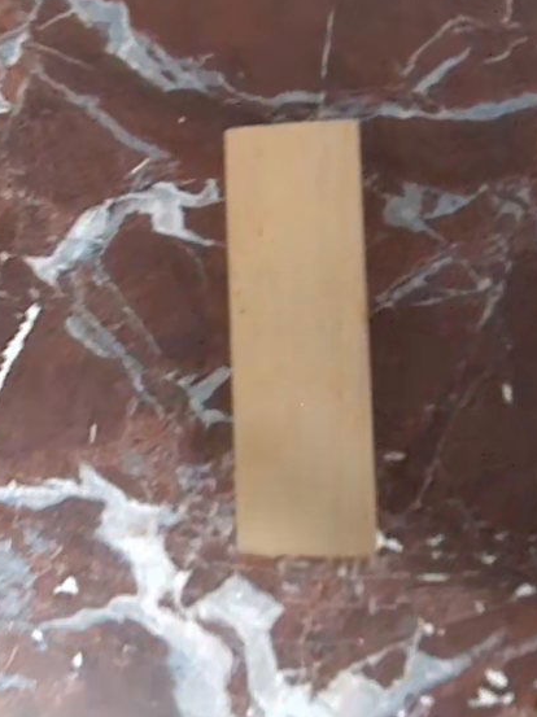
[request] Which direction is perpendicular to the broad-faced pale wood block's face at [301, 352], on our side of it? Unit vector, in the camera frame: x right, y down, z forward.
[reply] [0.00, 0.00, -1.00]
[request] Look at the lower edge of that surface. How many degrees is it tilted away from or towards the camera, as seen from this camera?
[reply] 1 deg towards
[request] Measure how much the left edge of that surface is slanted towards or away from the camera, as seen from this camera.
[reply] 2 deg towards
